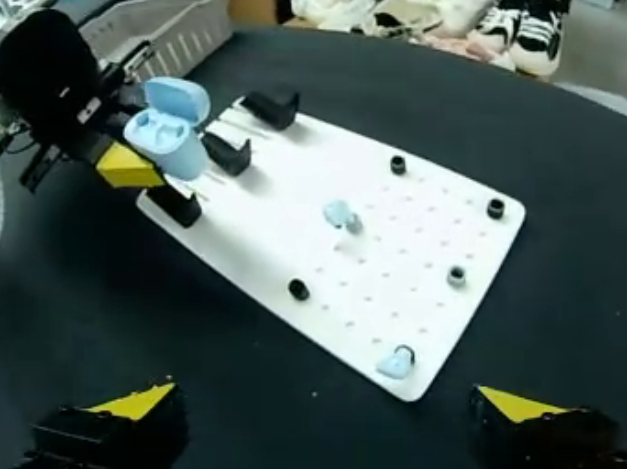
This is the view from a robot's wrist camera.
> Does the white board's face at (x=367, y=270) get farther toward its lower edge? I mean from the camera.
No
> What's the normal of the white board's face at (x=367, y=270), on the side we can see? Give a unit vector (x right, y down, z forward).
(-0.23, -0.53, -0.82)
